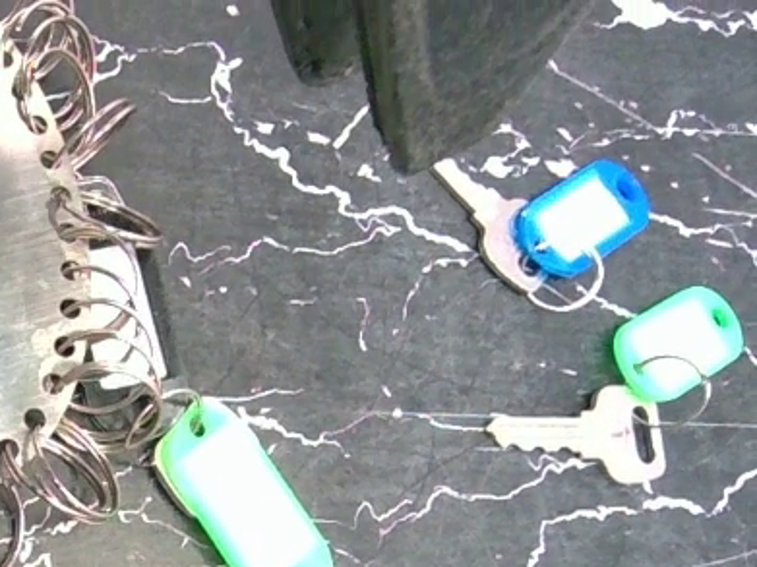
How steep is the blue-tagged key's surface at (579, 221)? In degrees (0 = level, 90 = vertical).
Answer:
2°
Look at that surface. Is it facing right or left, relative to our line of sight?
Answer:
Right
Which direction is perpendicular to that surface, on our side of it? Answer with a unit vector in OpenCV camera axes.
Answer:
[0.63, -0.39, -0.67]
